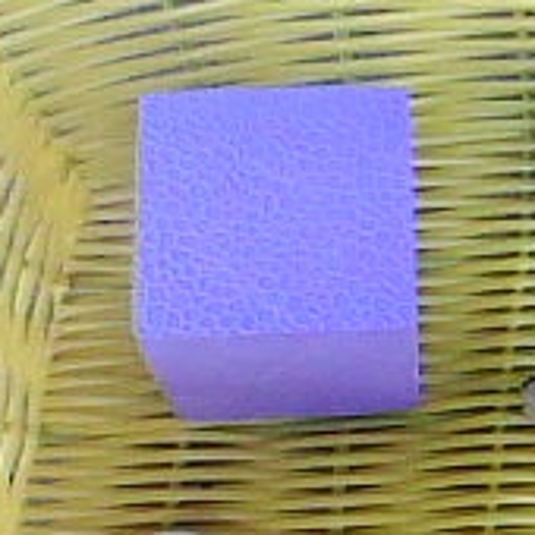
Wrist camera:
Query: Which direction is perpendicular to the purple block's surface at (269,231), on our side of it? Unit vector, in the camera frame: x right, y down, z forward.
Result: x=-0.12, y=-0.42, z=-0.90
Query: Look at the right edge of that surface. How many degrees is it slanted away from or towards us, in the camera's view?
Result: 8 degrees towards us
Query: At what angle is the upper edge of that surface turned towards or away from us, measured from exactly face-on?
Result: 27 degrees away from us
